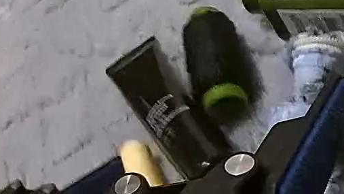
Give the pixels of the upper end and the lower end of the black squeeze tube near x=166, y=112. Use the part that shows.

x=127, y=52 and x=210, y=168

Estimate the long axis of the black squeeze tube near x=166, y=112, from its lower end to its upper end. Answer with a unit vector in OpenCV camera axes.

x=-0.58, y=-0.77, z=0.28

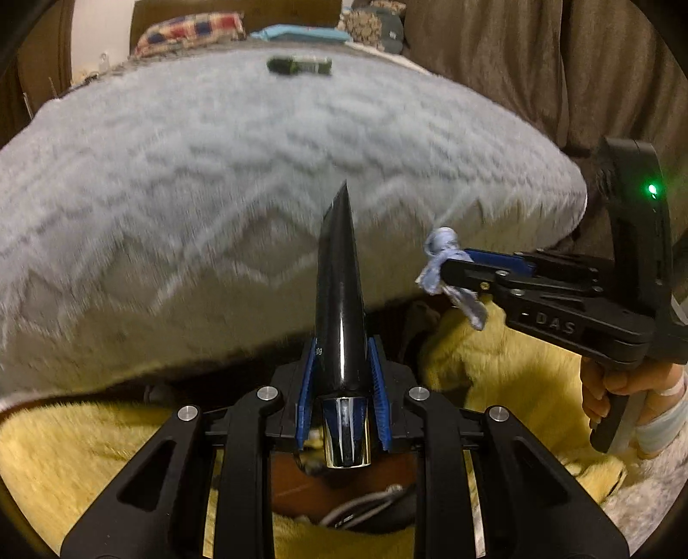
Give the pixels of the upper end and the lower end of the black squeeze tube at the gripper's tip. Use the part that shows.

x=334, y=184 and x=348, y=469

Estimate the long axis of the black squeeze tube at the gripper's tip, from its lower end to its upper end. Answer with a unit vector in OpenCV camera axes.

x=-0.05, y=-0.82, z=0.57

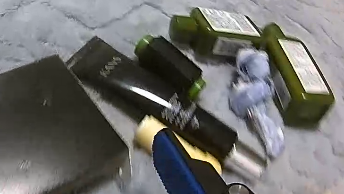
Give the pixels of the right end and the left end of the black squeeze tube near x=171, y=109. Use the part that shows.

x=263, y=171 and x=76, y=47

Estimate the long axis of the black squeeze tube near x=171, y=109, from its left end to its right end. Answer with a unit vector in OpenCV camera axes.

x=0.84, y=0.54, z=-0.06

